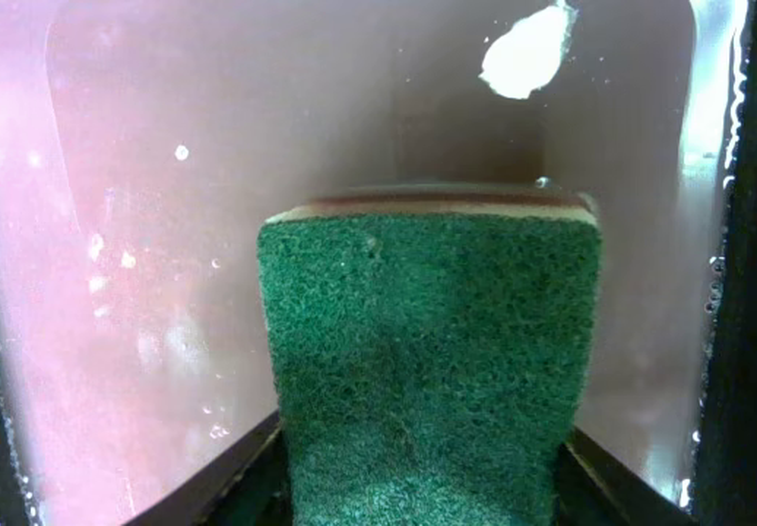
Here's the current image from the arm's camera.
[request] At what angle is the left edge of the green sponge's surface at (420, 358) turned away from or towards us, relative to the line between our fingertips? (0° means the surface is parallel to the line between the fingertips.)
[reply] 6 degrees away from us
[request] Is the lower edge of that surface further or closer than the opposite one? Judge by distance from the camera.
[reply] further
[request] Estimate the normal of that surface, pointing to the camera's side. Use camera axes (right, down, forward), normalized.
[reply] x=-0.18, y=0.24, z=-0.95
